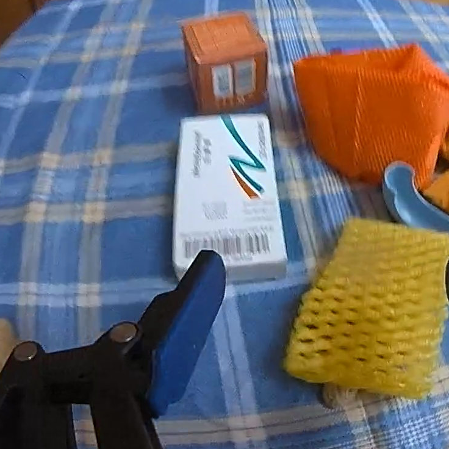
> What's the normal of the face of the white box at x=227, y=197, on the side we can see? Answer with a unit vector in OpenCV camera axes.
[-0.09, -0.50, -0.86]
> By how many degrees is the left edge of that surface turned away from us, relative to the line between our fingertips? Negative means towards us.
-8
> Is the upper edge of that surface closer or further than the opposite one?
Further.
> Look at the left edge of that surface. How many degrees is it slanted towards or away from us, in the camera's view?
6° away.
